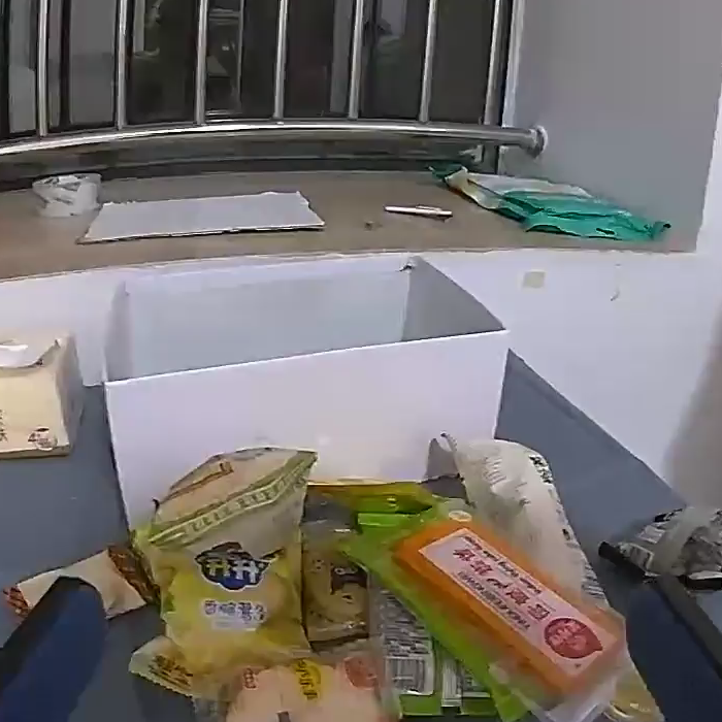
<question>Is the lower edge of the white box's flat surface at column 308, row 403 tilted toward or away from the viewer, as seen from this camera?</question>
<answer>Away.</answer>
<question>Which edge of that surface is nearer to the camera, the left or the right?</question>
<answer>Left.</answer>
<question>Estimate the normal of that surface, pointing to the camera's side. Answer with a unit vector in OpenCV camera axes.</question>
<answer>(0.36, 0.42, -0.83)</answer>
